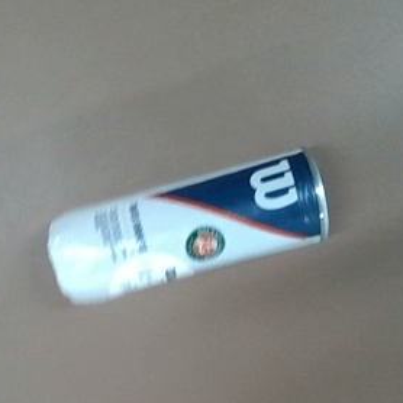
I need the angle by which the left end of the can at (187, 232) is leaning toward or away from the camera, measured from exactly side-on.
away from the camera by 2°

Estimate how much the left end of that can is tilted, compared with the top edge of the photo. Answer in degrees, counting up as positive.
-16

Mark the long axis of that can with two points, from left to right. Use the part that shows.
(54, 272) and (325, 192)

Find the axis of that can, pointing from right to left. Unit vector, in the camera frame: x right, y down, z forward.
x=-0.96, y=0.28, z=0.00

